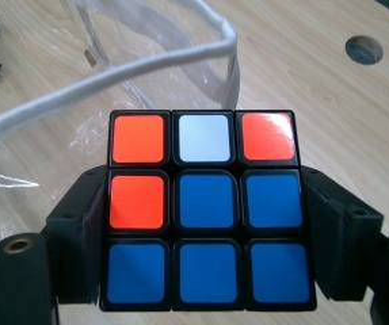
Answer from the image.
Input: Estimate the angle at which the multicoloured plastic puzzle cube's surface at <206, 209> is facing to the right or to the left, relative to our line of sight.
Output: Right by 5 degrees
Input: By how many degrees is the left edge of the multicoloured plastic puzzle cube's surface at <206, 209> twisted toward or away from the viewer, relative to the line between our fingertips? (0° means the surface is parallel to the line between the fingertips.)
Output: Away by 2 degrees
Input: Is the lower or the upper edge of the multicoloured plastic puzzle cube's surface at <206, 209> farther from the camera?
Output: Upper
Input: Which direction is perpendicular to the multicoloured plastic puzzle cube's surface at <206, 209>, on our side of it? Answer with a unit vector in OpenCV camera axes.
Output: [0.05, -0.32, -0.95]
